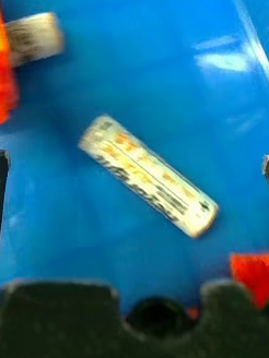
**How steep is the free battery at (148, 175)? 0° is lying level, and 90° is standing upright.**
1 deg.

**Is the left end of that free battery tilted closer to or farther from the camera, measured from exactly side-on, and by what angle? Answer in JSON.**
{"direction": "closer", "degrees": 4}

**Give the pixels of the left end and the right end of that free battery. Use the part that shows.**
(89, 124) and (208, 228)

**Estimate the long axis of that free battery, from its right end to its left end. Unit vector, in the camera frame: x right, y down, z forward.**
x=-0.75, y=-0.66, z=-0.04

